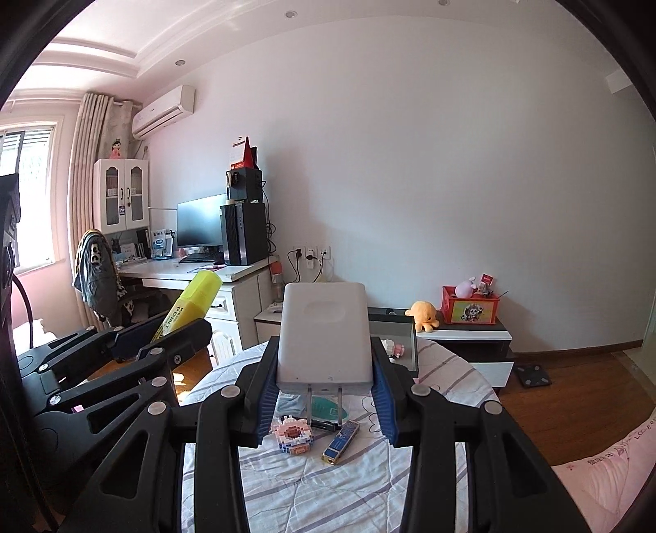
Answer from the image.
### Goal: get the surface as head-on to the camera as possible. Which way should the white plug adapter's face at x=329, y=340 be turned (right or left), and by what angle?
turn it 3° right

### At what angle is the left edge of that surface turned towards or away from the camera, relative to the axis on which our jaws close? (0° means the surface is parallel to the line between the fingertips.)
4° away from the camera

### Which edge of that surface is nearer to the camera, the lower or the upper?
the lower edge

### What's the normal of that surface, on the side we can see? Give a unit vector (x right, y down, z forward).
[-0.05, -0.63, -0.77]

